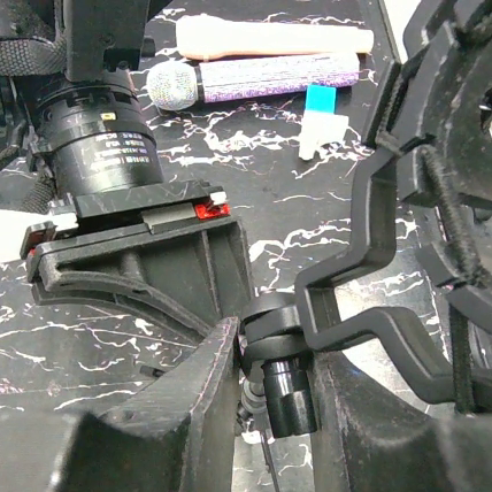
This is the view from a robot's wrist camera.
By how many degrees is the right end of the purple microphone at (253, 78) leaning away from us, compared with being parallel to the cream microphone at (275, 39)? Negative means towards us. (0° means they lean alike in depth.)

6

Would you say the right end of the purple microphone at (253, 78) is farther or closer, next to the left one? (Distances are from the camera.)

Farther

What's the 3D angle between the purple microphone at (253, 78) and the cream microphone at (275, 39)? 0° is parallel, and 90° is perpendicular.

9°

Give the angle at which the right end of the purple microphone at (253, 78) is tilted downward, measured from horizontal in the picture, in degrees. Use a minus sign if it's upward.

-7

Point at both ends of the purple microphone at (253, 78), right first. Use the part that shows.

(358, 66) and (147, 90)

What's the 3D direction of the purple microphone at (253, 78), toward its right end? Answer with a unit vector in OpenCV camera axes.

[0.97, -0.19, 0.16]

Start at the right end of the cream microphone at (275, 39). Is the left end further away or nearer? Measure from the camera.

Nearer

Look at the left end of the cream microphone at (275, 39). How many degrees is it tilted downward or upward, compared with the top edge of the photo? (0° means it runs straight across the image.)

1° upward

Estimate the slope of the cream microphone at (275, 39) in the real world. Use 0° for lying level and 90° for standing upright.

3°

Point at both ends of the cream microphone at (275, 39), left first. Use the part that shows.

(176, 37) and (373, 42)

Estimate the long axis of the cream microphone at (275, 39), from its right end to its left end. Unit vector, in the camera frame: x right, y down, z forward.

[-0.99, 0.05, -0.10]

